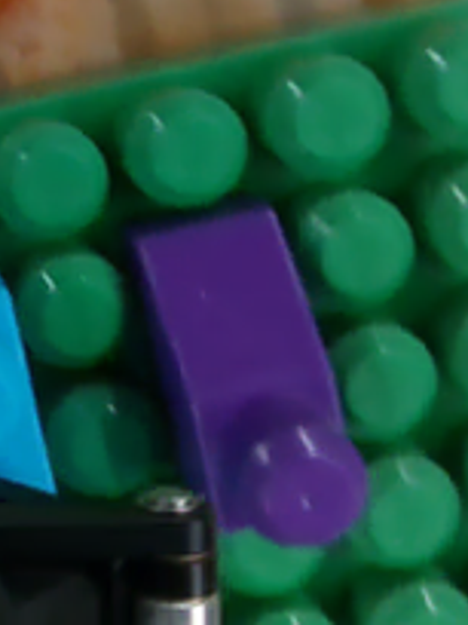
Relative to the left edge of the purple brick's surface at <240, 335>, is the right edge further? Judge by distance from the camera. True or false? True
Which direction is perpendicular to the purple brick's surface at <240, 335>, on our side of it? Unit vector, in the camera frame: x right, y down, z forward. x=0.14, y=-0.13, z=-0.98
